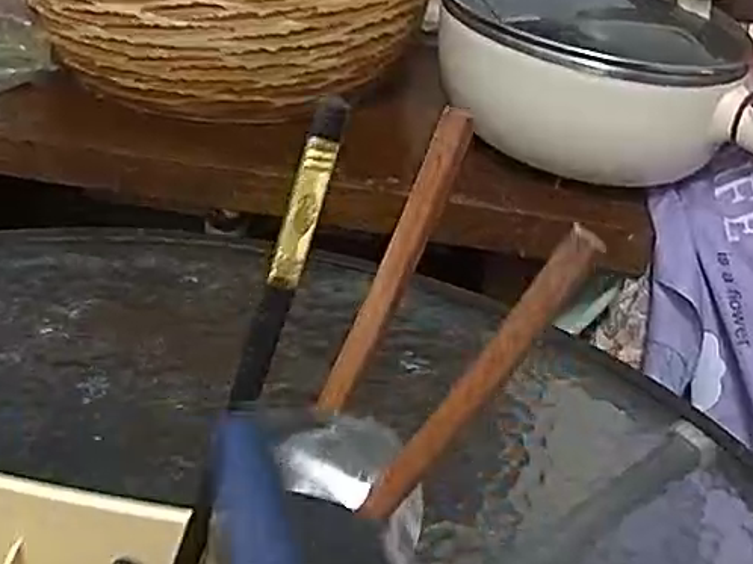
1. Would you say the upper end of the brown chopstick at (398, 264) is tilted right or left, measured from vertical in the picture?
right
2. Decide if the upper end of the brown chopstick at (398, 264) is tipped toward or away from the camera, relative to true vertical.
away from the camera
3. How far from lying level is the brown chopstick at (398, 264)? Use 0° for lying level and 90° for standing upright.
59°
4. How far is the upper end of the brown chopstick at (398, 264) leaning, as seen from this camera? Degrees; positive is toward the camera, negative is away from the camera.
4
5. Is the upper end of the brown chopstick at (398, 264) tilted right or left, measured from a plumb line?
right
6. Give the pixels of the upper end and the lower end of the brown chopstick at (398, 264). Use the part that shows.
(463, 110) and (326, 416)
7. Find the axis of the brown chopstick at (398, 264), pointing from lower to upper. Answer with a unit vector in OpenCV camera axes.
x=0.42, y=-0.91, z=-0.09
